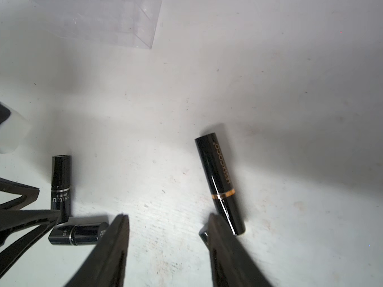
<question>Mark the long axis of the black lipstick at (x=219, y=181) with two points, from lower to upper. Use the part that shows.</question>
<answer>(x=237, y=235) and (x=204, y=135)</answer>
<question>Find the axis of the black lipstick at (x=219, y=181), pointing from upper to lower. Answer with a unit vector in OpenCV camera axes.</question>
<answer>[0.31, 0.95, -0.05]</answer>
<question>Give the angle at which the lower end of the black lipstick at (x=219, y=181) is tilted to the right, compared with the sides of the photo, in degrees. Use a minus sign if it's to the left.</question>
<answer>18</answer>
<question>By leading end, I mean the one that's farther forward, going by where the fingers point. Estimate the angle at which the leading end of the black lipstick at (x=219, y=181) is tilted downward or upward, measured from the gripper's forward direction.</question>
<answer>51° up</answer>
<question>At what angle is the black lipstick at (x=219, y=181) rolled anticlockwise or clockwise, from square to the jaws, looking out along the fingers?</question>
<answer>22° anticlockwise</answer>
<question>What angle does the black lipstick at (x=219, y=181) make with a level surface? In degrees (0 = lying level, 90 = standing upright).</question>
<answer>2°</answer>
